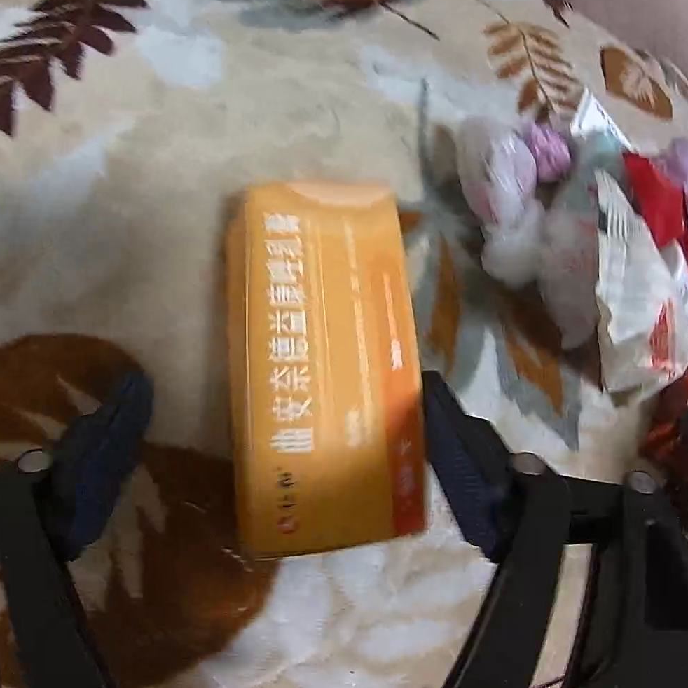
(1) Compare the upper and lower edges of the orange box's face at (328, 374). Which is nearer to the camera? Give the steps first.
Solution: Normal (right, down, forward): (0.30, -0.25, -0.92)
Result: Lower
